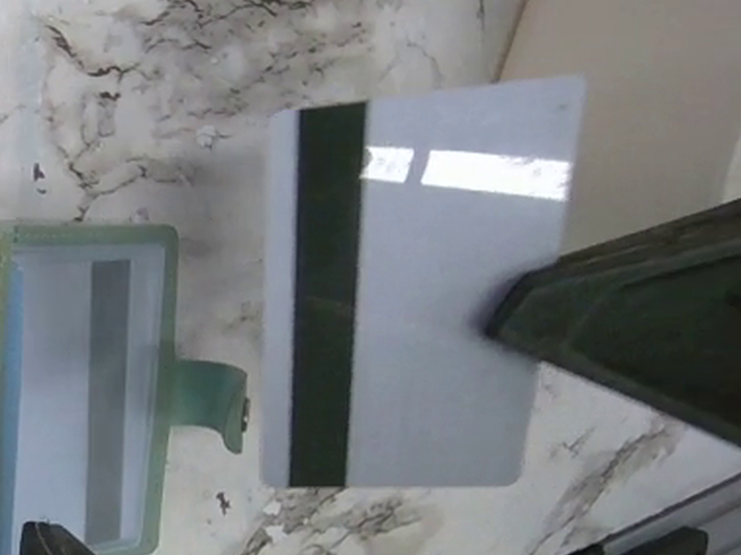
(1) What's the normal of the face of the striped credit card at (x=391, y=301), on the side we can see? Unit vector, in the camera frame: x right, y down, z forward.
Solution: (0.25, 0.24, -0.94)
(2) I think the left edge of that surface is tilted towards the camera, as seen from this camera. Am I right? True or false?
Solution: True
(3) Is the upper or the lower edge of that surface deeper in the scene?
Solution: Lower
